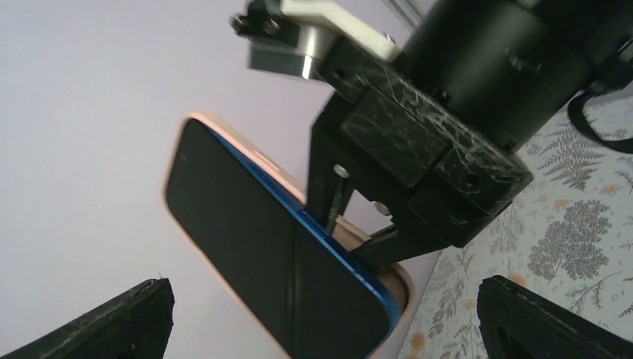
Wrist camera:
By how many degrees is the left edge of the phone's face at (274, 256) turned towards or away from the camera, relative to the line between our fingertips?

32° away from the camera

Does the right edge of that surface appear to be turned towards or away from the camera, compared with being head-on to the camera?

towards the camera

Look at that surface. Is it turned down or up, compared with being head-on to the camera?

down

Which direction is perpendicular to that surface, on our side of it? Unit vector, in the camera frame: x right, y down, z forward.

[-0.55, 0.17, -0.82]

